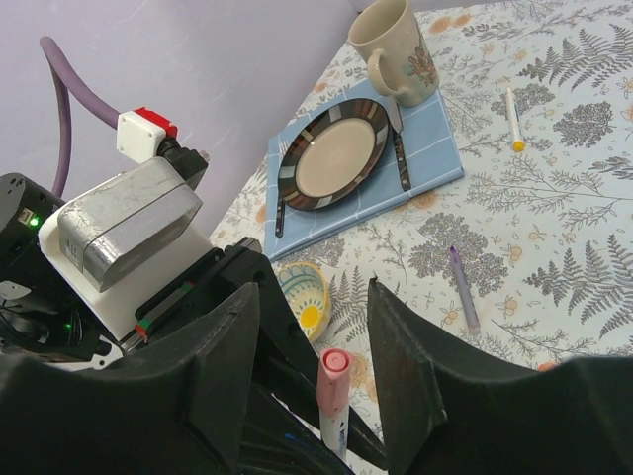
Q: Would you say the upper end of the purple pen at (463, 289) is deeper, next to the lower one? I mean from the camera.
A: yes
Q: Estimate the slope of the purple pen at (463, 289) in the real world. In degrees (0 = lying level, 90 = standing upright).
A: 0°
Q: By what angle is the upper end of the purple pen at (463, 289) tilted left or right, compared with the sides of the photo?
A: 16° left
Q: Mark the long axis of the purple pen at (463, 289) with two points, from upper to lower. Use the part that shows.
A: (451, 246) and (476, 333)
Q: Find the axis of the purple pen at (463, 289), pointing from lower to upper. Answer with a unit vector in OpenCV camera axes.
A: [-0.04, -0.81, 0.59]
